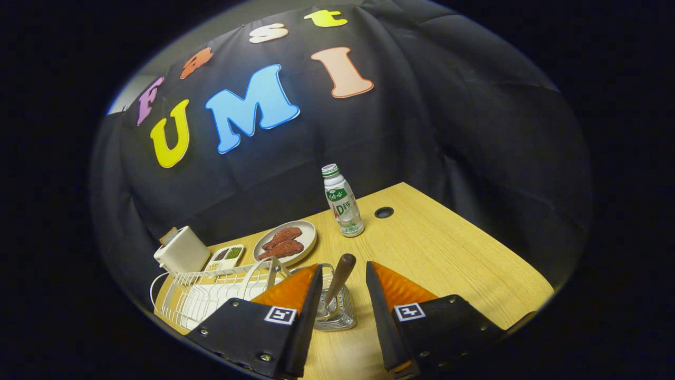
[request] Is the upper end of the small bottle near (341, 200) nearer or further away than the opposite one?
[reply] Nearer.
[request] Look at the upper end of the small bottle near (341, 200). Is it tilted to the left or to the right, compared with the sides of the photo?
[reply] To the left.
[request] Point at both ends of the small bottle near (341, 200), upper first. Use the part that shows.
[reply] (328, 164) and (355, 236)
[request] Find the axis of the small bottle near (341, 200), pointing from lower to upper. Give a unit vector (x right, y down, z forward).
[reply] x=-0.29, y=-0.92, z=-0.25
